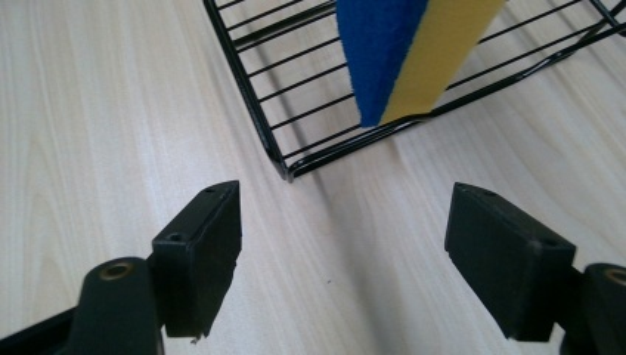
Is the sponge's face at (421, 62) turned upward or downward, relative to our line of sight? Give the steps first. Normal (right, down, forward): [0.13, 0.95, -0.28]
Result: Down.
